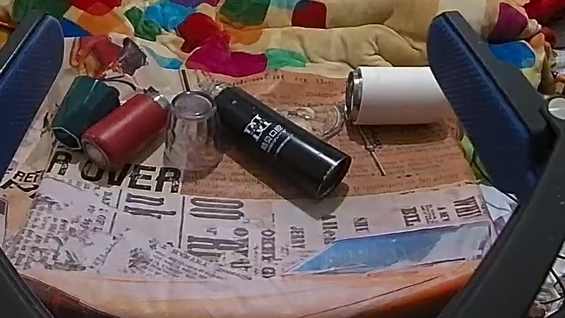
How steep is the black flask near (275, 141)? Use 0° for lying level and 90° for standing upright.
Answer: 3 degrees
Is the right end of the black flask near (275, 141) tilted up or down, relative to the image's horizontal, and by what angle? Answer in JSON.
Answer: {"direction": "down", "degrees": 38}
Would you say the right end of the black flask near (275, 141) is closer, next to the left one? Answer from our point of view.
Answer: yes
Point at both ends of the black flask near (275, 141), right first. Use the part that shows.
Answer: (337, 187) and (215, 92)
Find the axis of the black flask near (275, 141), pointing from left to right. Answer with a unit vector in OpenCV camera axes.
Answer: x=0.70, y=0.60, z=-0.38
